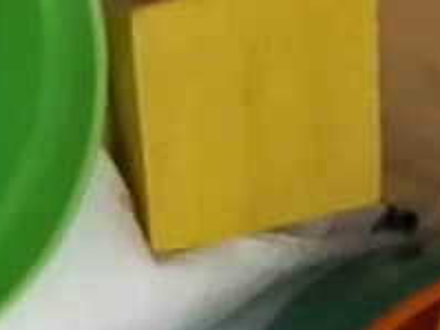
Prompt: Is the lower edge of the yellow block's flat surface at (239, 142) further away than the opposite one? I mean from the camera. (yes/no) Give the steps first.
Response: Normal (right, down, forward): (0.28, 0.17, -0.94)
Result: yes

